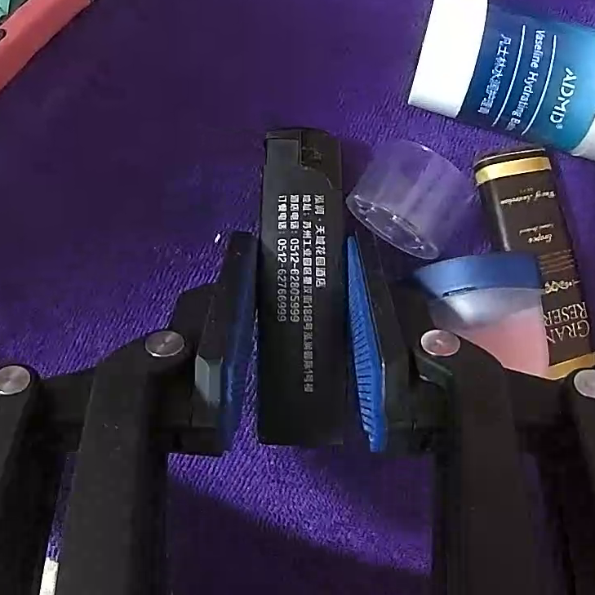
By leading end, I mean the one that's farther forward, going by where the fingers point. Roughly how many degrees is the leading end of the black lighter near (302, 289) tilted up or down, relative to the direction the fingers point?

Up by 51°

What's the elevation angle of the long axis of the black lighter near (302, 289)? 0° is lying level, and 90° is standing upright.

2°

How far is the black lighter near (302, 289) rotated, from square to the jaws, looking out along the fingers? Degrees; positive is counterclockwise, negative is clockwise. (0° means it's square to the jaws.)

3

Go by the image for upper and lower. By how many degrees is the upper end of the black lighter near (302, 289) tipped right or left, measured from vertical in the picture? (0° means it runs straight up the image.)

Left by 2°

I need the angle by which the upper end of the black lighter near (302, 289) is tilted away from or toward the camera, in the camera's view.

Away from the camera by 5°

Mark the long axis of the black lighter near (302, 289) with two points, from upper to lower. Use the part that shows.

(296, 129) and (308, 447)

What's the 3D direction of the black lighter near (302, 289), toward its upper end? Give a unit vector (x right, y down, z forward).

x=-0.03, y=-1.00, z=0.07

